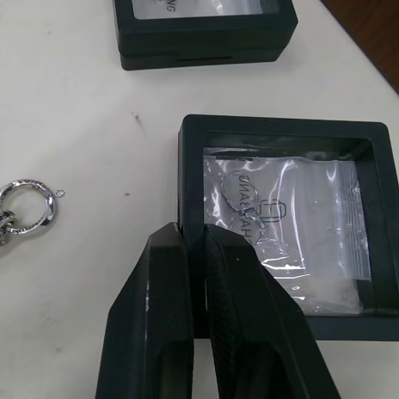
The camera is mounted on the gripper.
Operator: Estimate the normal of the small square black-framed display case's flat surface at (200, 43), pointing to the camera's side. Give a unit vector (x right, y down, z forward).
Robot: (0.18, 0.89, -0.43)
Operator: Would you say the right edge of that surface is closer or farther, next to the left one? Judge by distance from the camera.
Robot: farther
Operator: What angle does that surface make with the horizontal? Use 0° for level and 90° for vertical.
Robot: 81°
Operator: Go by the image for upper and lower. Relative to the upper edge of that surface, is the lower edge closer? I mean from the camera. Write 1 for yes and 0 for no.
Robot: 0
